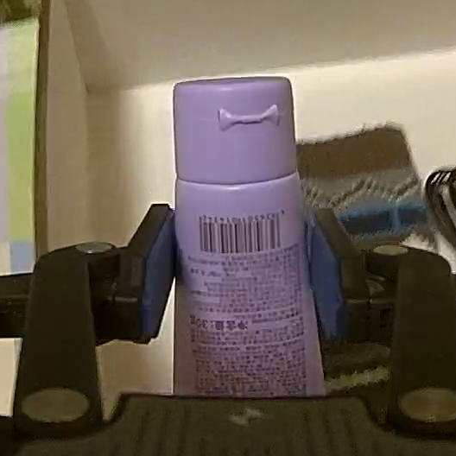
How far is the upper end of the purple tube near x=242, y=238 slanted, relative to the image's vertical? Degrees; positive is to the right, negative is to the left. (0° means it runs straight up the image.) -1
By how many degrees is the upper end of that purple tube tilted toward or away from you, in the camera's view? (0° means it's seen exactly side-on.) Away by 5°.
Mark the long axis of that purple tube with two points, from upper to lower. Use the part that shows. x=238, y=77 and x=246, y=398
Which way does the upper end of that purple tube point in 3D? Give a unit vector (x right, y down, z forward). x=-0.02, y=-1.00, z=0.10
